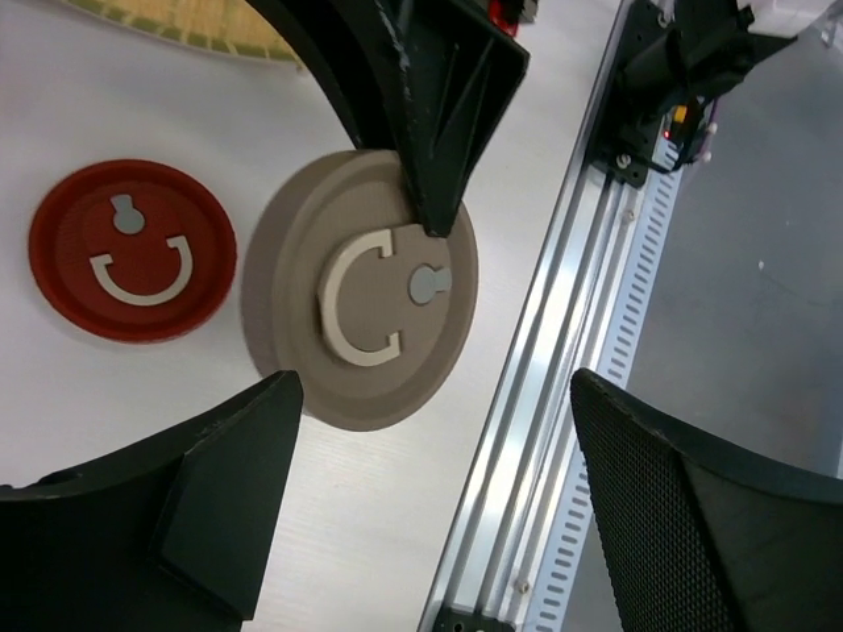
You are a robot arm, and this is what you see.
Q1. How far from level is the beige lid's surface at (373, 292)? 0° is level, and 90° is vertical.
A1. 26 degrees

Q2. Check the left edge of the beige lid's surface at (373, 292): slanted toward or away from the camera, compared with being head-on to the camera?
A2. toward

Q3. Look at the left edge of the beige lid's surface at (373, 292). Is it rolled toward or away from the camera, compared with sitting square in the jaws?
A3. toward

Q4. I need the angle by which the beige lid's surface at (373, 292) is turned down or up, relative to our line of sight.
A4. 10 degrees down

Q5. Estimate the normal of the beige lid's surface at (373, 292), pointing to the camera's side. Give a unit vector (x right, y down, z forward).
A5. [0.70, 0.17, -0.70]

